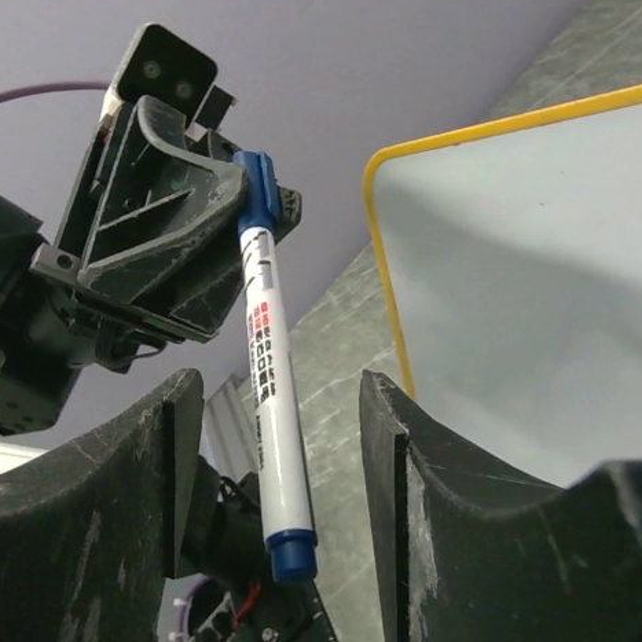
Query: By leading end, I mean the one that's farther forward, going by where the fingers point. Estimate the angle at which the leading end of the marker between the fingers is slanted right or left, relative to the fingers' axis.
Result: left by 7°
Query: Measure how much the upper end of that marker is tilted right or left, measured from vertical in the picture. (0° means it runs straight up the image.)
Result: left by 6°
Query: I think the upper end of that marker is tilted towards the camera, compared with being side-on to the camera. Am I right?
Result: no
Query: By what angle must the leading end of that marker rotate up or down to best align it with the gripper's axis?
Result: turn it up by 3°
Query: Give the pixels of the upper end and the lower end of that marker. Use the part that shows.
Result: (x=251, y=151) and (x=293, y=582)
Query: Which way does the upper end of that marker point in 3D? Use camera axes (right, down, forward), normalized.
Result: (-0.13, -0.74, 0.66)
